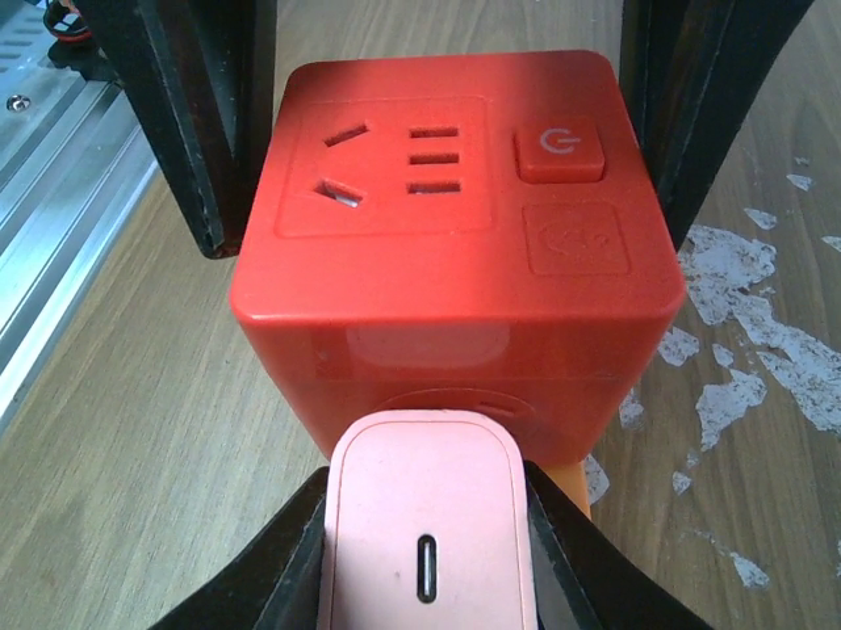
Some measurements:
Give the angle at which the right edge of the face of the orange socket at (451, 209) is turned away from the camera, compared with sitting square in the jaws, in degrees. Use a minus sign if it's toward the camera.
-2

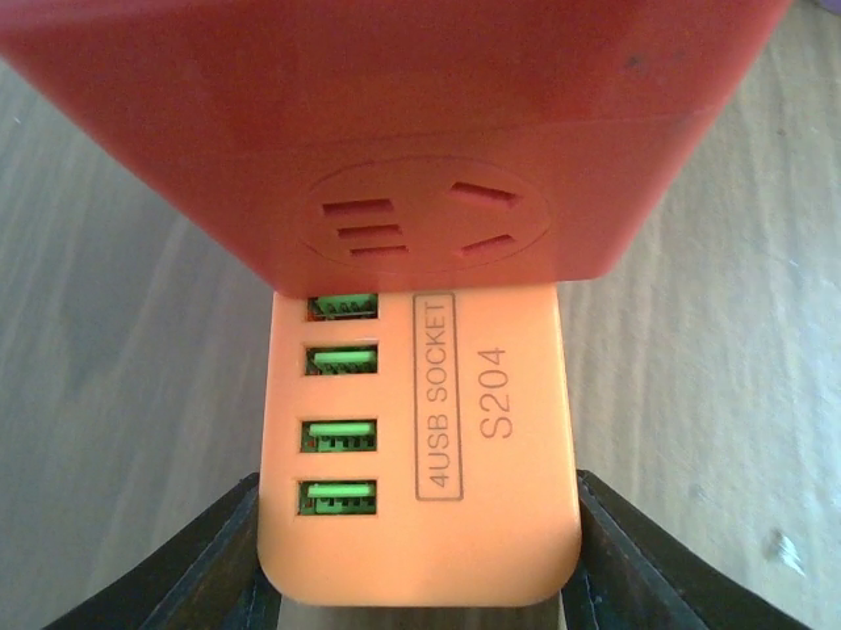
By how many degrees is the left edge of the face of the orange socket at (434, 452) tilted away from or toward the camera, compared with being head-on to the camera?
4° away

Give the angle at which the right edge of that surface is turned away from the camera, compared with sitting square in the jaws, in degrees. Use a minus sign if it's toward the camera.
-5

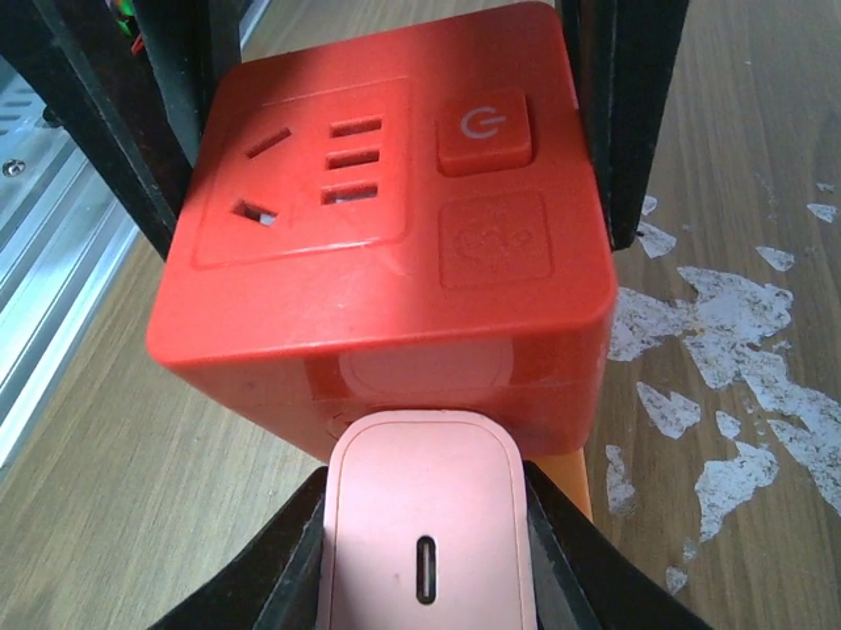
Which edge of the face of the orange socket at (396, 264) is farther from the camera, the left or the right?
left

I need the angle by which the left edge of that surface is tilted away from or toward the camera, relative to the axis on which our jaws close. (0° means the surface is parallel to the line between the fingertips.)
12° away

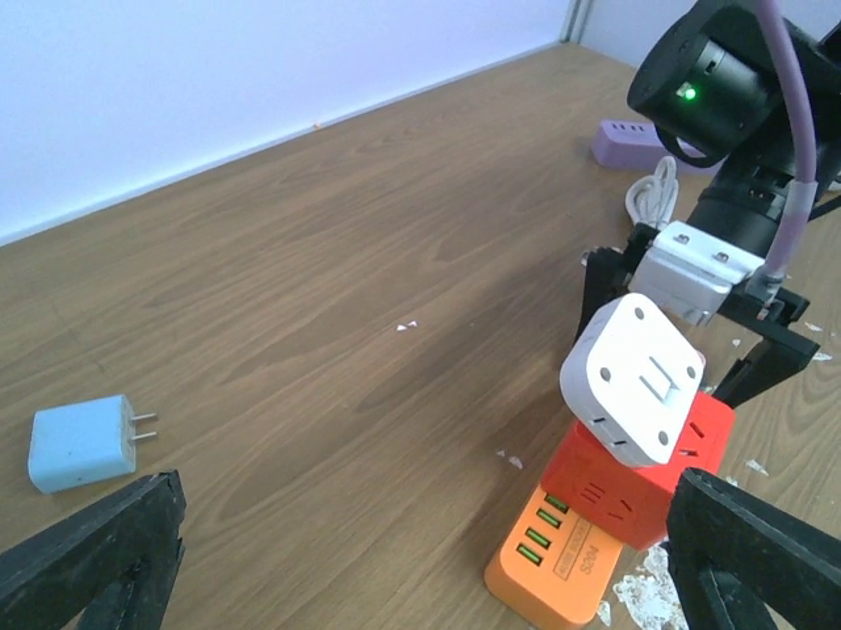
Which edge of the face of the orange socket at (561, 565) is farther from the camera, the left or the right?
right

